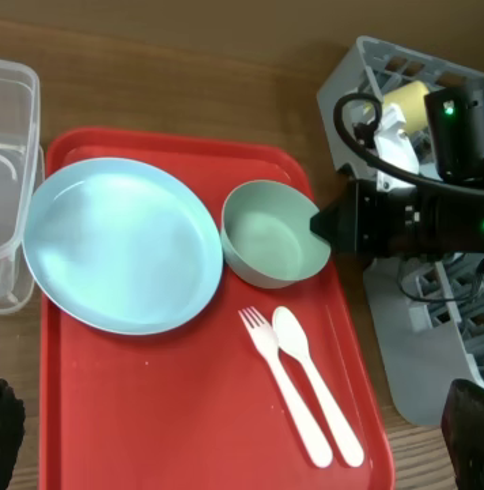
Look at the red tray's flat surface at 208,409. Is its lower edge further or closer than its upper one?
Closer.
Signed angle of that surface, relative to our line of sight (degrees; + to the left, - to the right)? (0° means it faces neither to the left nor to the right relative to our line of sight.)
-17
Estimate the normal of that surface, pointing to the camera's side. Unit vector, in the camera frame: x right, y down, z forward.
[0.35, -0.49, -0.80]
